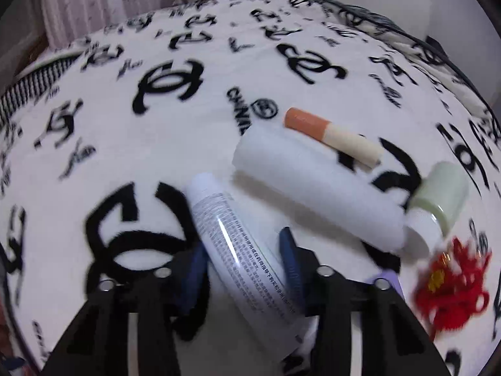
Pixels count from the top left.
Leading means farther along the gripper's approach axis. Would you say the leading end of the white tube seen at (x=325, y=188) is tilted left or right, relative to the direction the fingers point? Left
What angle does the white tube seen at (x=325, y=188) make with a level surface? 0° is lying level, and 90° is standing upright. 5°
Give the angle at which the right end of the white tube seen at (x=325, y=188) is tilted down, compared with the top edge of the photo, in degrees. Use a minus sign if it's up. 32
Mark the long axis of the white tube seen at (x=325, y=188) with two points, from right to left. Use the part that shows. (x=405, y=241) and (x=240, y=139)
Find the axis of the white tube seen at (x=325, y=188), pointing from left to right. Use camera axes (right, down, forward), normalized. (0.84, 0.51, -0.20)
